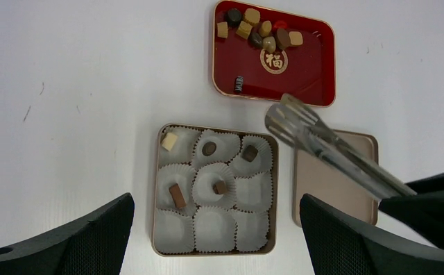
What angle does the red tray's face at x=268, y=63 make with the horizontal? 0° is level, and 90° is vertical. 0°
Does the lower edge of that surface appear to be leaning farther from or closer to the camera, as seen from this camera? closer
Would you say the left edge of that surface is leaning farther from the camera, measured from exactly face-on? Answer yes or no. no
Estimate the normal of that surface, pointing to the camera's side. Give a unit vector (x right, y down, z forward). [0.30, -0.16, -0.94]
